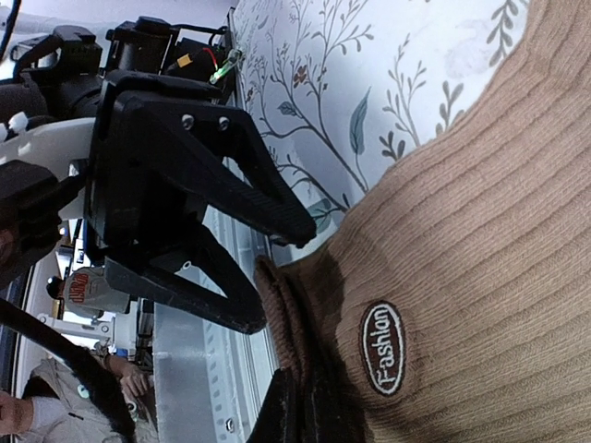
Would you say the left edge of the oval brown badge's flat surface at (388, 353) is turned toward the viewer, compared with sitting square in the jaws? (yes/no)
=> No
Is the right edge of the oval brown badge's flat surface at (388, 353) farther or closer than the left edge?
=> Closer
